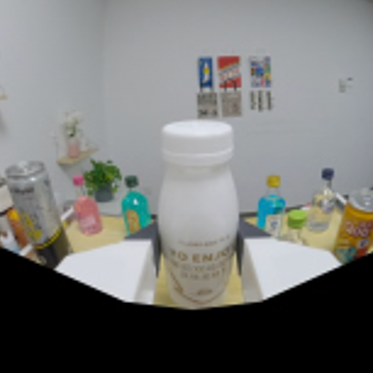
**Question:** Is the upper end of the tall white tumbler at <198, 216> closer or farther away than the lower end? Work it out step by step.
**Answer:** Ends: upper <200, 120>; lower <196, 308>
Axis, lower to upper (right, down, forward): x=0.00, y=-0.92, z=-0.39
Result: closer

